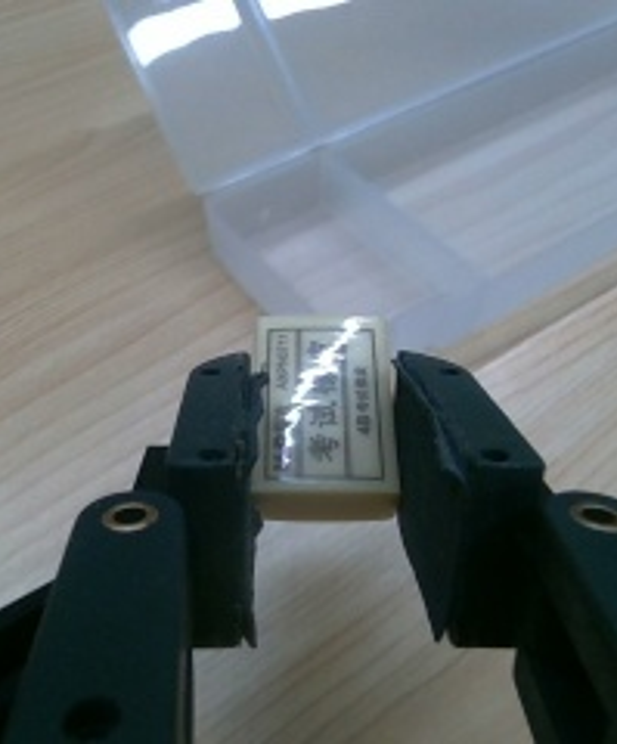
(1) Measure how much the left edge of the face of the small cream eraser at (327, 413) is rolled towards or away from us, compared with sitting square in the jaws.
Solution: 1° away
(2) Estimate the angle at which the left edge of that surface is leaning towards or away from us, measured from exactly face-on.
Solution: 5° towards
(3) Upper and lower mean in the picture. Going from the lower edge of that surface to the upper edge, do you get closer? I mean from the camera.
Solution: No
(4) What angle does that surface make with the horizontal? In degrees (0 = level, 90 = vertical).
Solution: 2°
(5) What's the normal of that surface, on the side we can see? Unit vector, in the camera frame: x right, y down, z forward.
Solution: (0.04, -0.59, -0.81)
